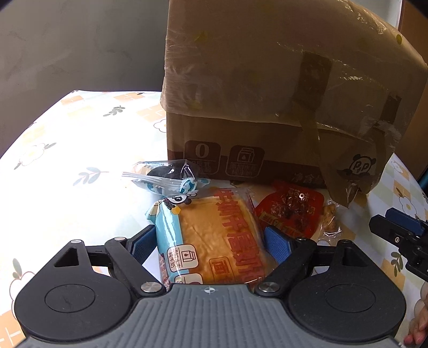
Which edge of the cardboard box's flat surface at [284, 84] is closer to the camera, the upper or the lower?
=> the upper edge
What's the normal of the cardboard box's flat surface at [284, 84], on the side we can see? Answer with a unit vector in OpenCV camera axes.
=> [-0.01, 0.71, -0.70]
